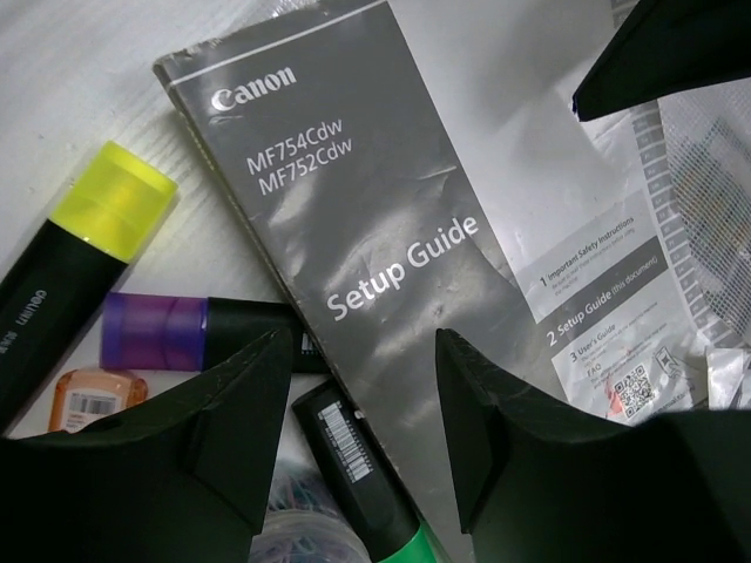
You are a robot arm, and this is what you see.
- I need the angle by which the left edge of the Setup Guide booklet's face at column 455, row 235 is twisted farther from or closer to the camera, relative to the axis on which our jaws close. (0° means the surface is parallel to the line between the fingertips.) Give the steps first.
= Normal (right, down, forward): [0.35, 0.06, -0.94]
Line between the fingertips: [1.00, -0.01, -0.01]
Result: Closer to the camera by 21 deg
